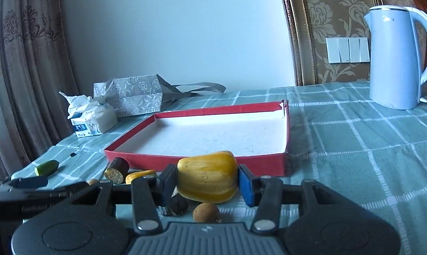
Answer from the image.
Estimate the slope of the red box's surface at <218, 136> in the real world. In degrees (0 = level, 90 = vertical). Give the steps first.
Normal (right, down, forward): x=-0.20, y=-0.88, z=-0.42
Up: x=-0.19, y=-0.90, z=-0.40
Result: 1 deg
